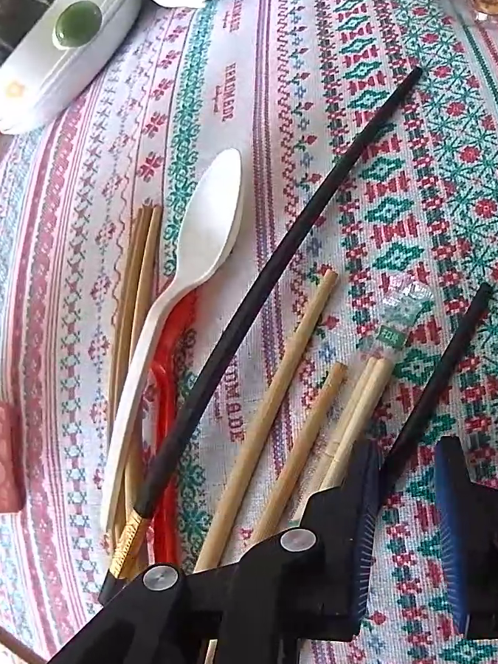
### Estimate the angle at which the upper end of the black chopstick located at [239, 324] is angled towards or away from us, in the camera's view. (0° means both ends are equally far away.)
3 degrees towards us.

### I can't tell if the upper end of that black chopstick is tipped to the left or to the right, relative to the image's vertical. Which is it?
To the right.

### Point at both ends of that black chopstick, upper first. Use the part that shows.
[420, 68] and [104, 604]

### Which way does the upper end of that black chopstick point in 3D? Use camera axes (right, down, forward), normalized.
[0.52, -0.85, -0.04]

